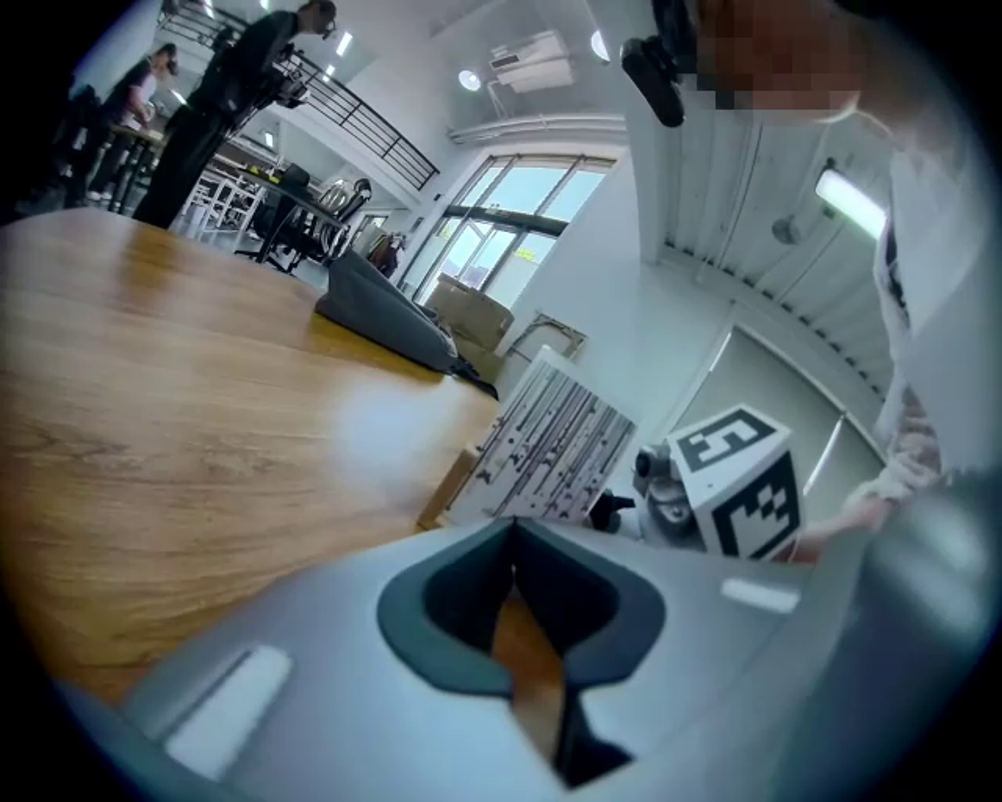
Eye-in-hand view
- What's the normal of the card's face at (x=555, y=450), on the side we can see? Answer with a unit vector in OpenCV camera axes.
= (-0.01, -0.07, -1.00)
